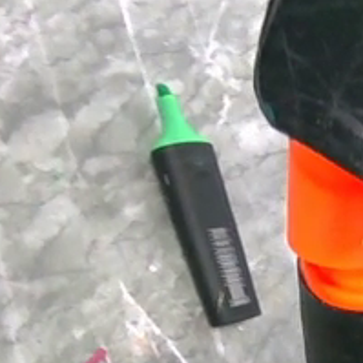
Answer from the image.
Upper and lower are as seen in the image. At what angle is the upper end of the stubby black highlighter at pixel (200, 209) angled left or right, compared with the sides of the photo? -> 17 degrees left
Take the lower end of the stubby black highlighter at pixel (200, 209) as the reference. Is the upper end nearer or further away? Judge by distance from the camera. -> further away
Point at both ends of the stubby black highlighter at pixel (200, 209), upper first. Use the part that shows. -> (161, 84) and (236, 322)
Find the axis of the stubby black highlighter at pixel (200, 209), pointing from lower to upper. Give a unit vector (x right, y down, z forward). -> (-0.26, -0.93, 0.25)
